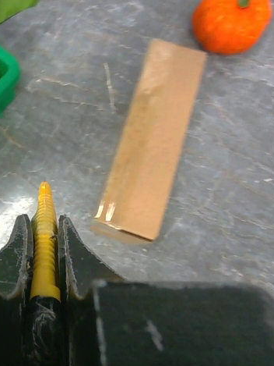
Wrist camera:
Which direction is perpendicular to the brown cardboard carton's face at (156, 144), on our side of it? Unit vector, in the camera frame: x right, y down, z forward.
x=0.20, y=-0.22, z=-0.96
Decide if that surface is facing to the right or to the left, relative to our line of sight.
To the right
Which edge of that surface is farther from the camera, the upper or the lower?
The upper edge
